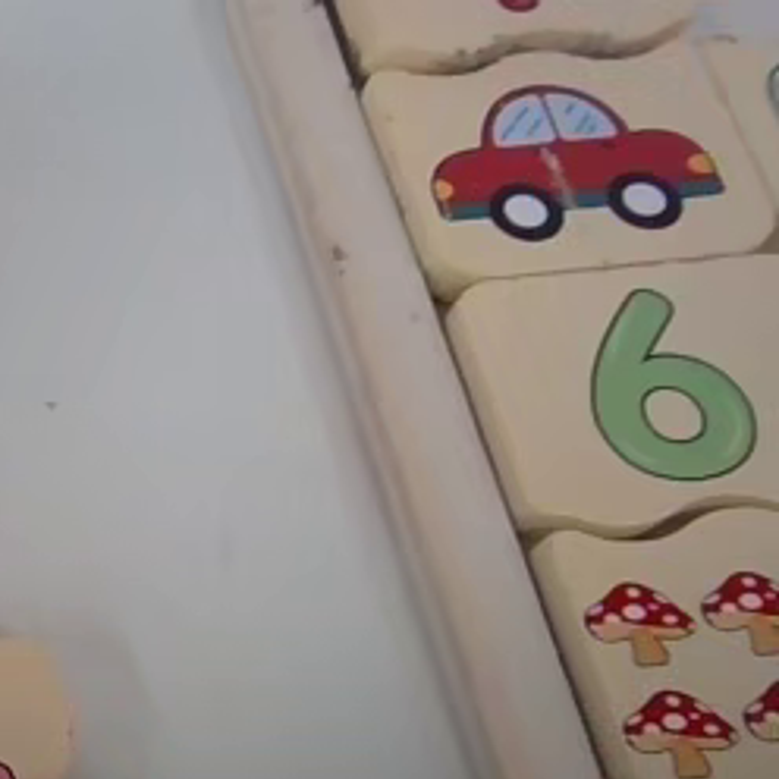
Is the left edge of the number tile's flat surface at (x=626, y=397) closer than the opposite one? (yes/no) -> Yes
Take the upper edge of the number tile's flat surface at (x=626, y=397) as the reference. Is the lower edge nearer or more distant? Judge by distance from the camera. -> Nearer
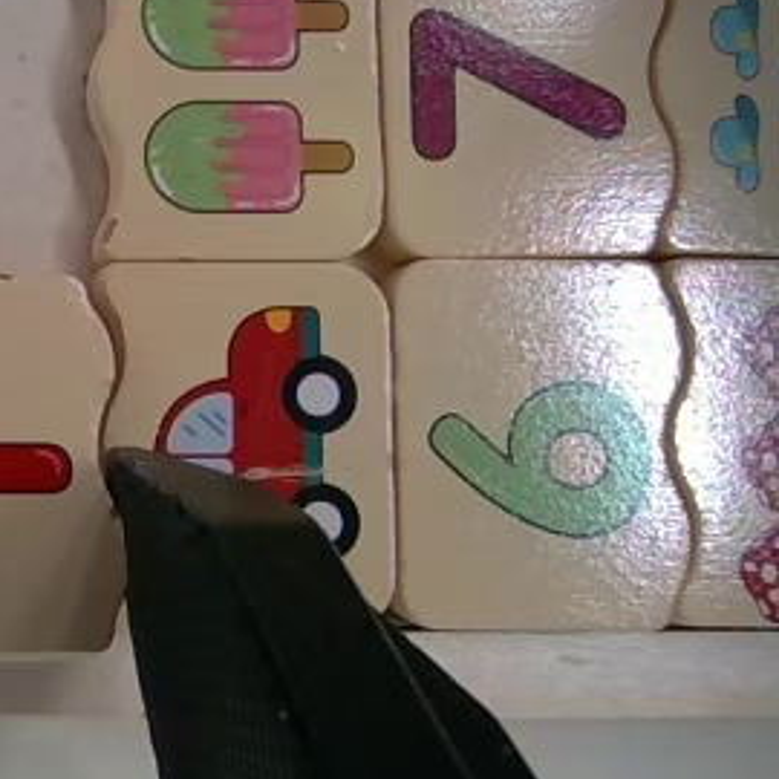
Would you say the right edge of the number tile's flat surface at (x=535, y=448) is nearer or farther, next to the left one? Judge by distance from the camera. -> Farther
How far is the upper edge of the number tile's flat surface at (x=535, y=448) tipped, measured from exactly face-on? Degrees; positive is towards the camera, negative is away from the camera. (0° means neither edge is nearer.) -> -1
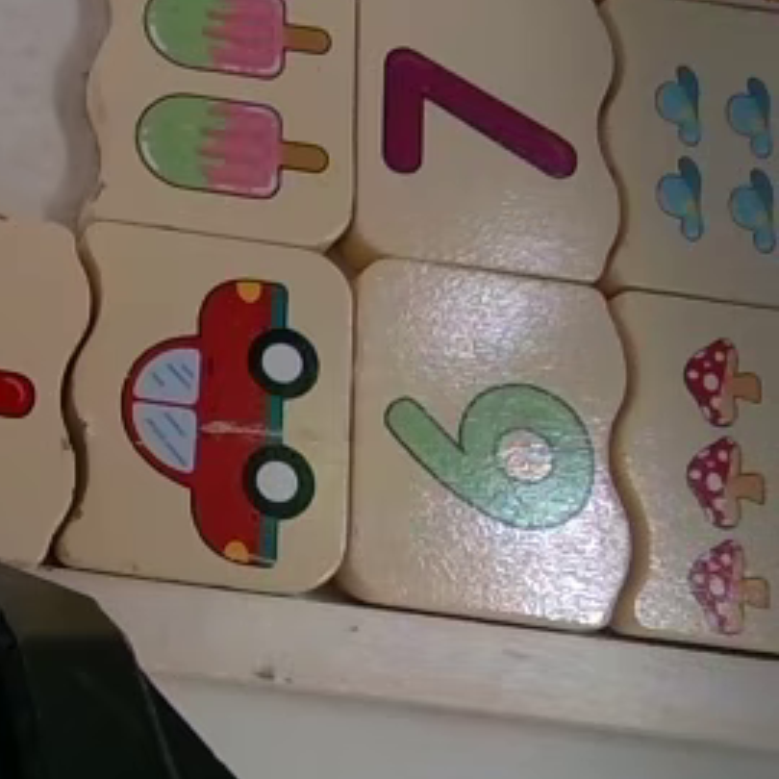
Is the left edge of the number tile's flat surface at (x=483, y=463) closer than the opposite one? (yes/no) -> Yes
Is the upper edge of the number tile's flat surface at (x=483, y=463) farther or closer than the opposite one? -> Farther
